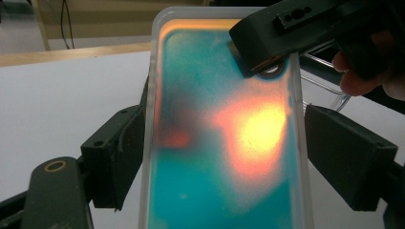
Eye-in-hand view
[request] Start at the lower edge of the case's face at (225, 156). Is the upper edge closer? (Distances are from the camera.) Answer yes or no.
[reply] no
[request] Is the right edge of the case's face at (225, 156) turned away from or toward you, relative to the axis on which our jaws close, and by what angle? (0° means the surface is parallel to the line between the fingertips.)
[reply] 2° toward me
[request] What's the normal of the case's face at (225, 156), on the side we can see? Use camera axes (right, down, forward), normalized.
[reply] x=-0.03, y=-0.35, z=-0.94
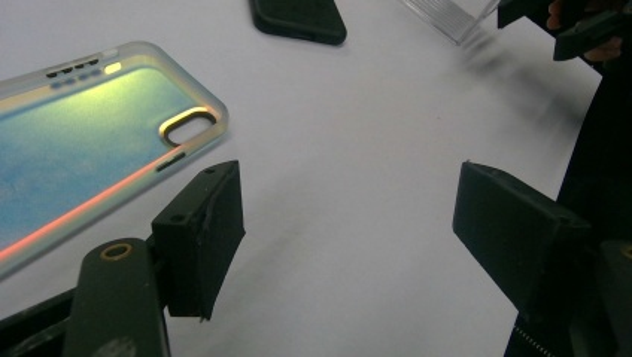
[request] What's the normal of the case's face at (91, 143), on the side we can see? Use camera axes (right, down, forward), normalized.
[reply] x=0.35, y=-0.51, z=-0.79
